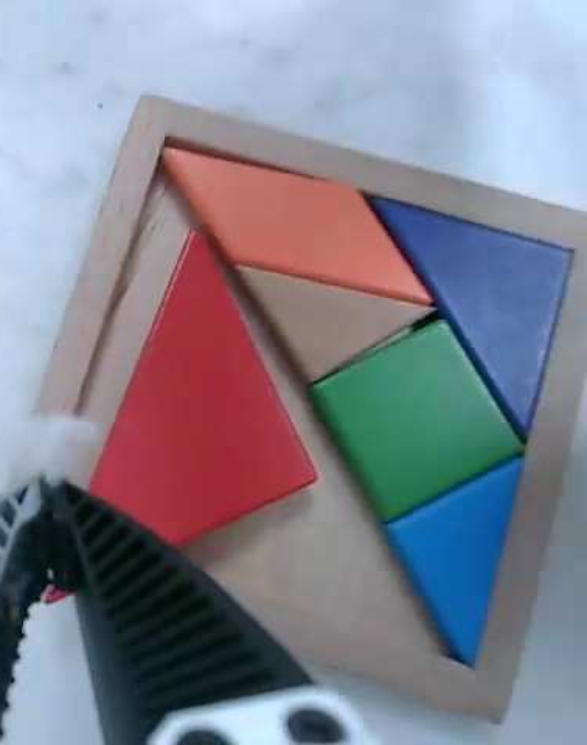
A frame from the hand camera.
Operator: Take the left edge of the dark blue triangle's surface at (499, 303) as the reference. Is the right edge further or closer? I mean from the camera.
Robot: further
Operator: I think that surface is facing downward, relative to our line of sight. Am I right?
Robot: no
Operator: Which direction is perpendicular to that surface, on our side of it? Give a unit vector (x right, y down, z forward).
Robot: (0.21, -0.14, -0.97)
